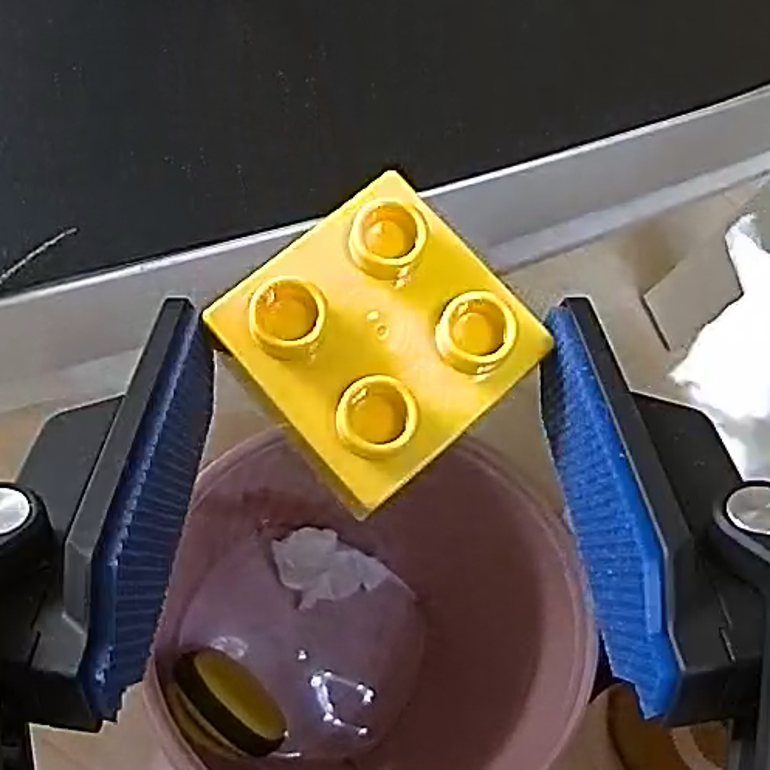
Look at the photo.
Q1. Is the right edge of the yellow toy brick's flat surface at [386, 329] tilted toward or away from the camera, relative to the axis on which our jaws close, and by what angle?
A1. 2° away.

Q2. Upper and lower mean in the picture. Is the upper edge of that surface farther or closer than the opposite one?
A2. Farther.

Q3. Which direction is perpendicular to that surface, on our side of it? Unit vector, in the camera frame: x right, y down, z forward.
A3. x=0.07, y=-0.23, z=-0.97

